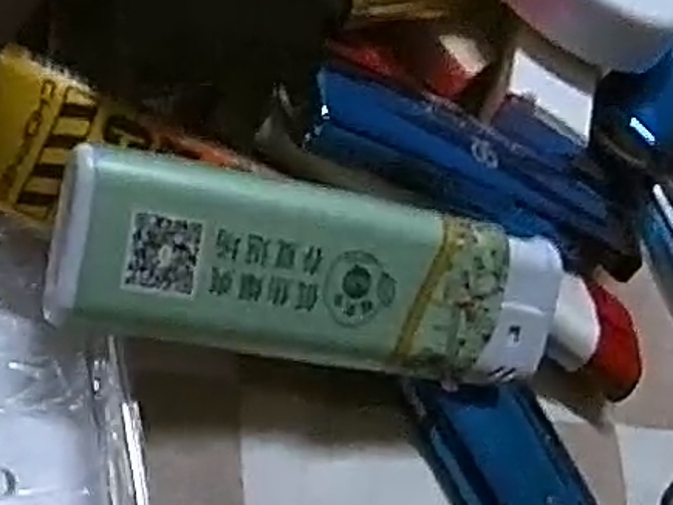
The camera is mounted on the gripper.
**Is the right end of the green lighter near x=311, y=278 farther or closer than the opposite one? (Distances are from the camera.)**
Farther.

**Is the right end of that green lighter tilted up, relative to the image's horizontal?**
No.

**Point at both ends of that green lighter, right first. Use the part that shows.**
x=568, y=329 and x=50, y=232

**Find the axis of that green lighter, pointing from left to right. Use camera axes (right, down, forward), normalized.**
[0.84, 0.16, 0.52]

